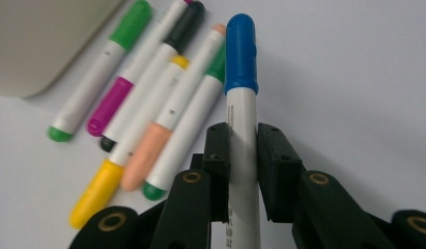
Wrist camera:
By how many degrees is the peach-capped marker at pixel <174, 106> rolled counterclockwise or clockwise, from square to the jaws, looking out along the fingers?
CW by 32°.
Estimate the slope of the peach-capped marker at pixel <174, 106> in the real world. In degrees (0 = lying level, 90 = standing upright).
2°.
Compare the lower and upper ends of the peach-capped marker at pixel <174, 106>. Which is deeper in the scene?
Upper.
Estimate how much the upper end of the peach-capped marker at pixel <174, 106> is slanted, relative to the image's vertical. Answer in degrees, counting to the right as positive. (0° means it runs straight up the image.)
31
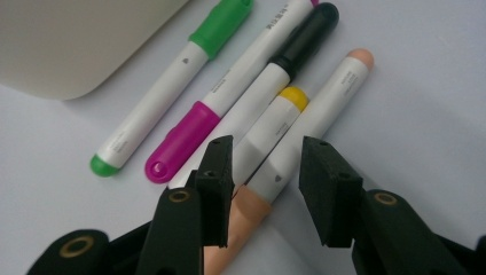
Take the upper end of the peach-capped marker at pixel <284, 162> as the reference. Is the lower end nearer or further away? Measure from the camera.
Nearer.
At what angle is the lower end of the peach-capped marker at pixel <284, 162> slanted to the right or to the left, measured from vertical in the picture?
Left by 35°.
